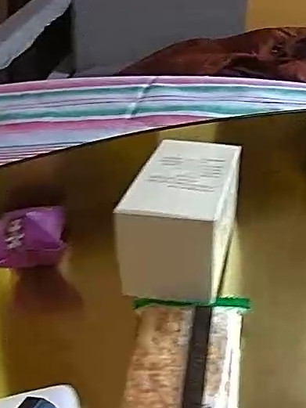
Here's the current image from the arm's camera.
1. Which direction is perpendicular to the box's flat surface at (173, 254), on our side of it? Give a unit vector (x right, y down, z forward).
[-0.27, 0.41, -0.87]
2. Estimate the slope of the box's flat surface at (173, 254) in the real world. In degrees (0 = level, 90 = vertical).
76 deg
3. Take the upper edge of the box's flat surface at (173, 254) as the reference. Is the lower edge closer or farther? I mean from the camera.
farther
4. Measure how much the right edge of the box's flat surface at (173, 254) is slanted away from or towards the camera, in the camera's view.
towards the camera by 16 deg
